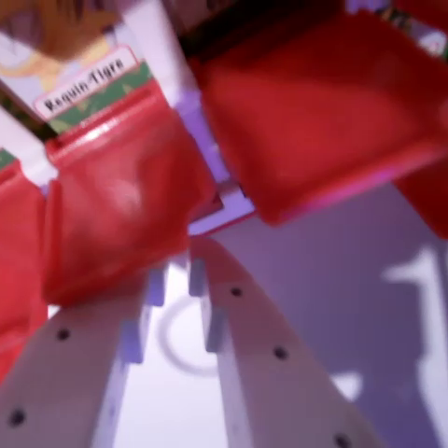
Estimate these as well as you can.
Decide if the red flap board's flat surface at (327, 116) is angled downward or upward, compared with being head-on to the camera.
up
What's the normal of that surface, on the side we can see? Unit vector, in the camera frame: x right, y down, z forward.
(-0.26, -0.44, -0.86)
